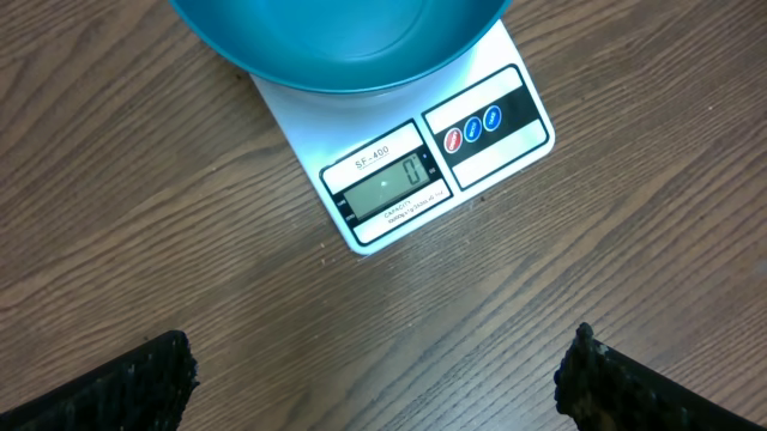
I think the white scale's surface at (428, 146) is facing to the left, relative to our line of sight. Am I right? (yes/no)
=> No
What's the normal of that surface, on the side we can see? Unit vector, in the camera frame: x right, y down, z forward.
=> (0.09, 0.11, -0.99)
